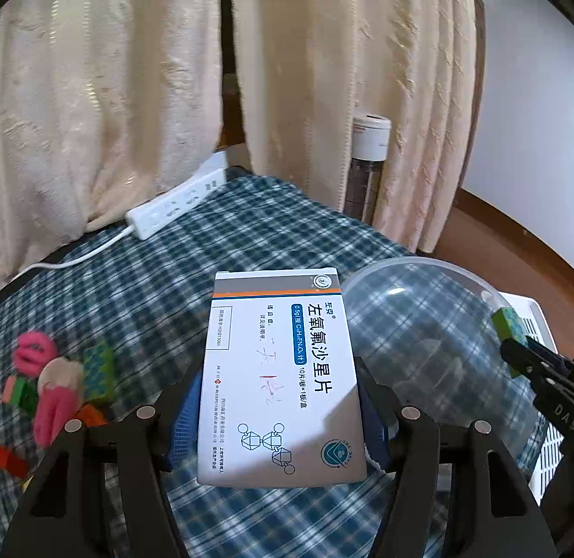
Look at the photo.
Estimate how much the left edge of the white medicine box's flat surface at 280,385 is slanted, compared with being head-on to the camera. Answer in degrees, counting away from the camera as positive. -1
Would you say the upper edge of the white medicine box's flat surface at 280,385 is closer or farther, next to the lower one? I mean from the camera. Farther.
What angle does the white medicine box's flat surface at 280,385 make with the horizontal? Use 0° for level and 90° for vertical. 8°.
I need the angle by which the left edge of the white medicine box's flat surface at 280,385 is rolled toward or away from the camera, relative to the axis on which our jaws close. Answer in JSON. {"direction": "none", "degrees": 0}
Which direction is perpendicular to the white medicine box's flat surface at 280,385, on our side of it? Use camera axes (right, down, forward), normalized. (0.04, -0.60, -0.80)
